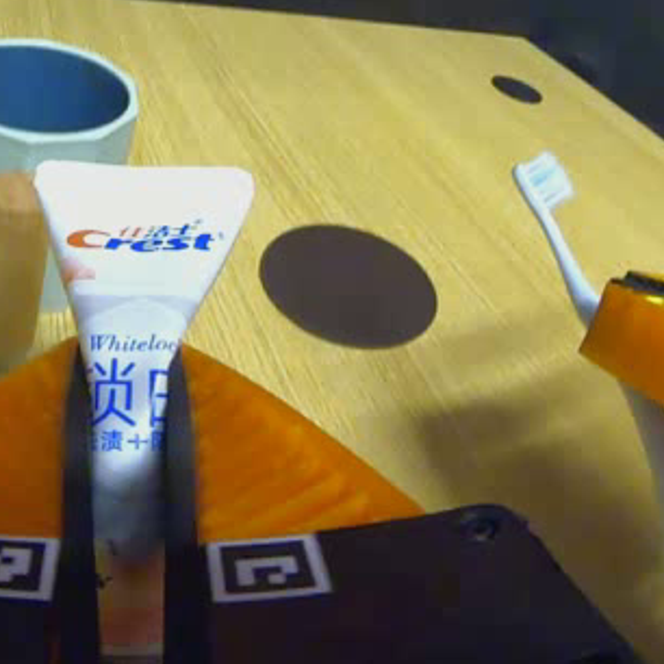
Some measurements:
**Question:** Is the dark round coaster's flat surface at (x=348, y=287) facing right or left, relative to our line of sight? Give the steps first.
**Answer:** Normal (right, down, forward): [0.35, -0.59, -0.73]
Result: Right.

